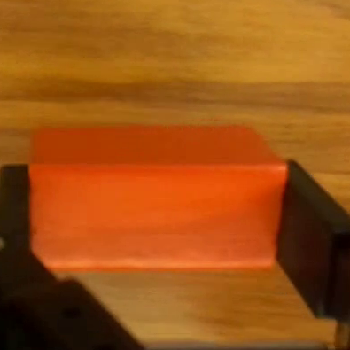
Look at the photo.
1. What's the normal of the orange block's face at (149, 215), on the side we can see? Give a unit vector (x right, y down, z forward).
[0.17, 0.34, -0.93]
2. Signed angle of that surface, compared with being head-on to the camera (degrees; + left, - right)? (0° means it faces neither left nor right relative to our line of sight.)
-8
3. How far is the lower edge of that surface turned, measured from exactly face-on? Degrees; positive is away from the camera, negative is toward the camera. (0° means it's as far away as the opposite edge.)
23
